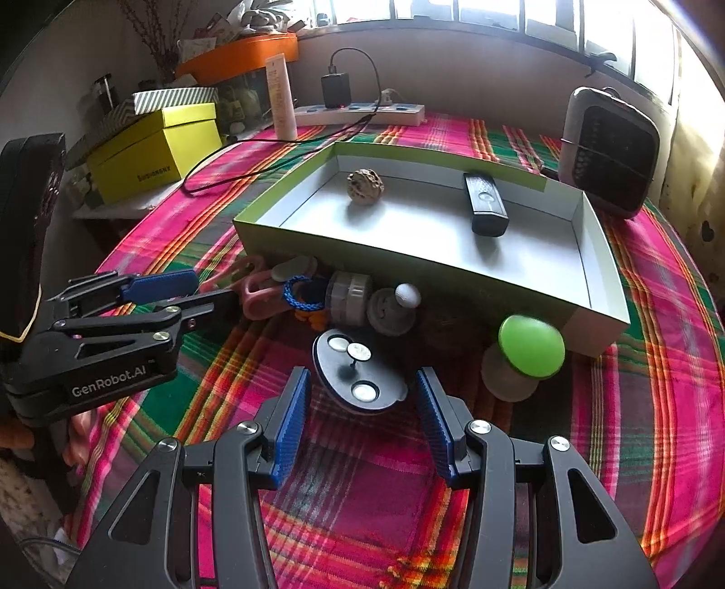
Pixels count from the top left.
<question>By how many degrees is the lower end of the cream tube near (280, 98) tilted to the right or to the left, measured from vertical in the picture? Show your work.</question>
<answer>Ends: lower (288, 142); upper (274, 55)
Result: To the right by 9 degrees.</answer>
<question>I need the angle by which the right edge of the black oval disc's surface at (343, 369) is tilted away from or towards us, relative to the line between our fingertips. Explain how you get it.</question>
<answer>Normal (right, down, forward): x=0.25, y=-0.79, z=-0.57
Line between the fingertips: x=1.00, y=0.00, z=0.01
Result: Away from us by 14 degrees.</answer>
